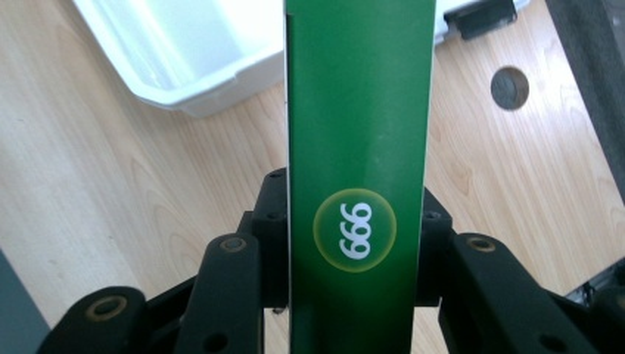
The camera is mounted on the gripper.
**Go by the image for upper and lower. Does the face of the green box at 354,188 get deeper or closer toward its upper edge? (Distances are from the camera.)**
closer

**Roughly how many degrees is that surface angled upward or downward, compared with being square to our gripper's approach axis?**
up by 7°

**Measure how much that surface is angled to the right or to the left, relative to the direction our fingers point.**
left by 2°

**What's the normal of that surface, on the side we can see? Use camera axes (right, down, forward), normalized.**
(-0.03, 0.19, -0.98)

